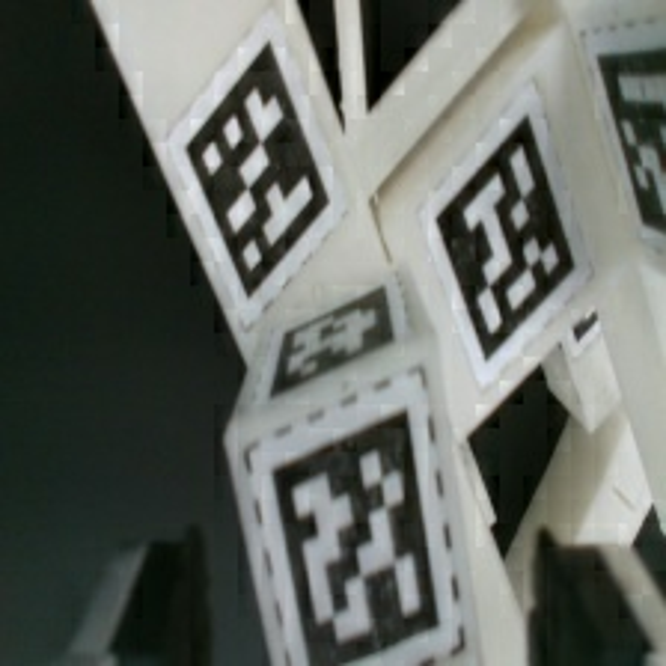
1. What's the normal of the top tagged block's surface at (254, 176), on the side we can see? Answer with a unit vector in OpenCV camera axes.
x=0.03, y=0.28, z=-0.96
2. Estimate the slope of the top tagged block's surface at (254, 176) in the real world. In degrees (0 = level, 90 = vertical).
2 degrees
